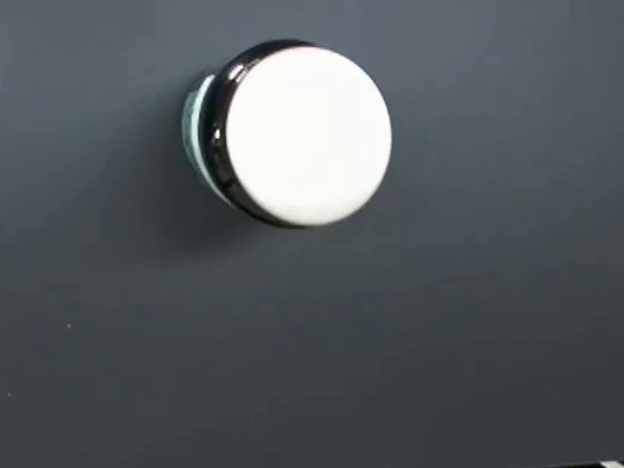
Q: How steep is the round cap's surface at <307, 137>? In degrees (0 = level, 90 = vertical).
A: 3°
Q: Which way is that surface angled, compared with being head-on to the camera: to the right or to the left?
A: Right
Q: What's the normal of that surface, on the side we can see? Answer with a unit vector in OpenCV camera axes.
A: (0.22, 0.08, -0.97)
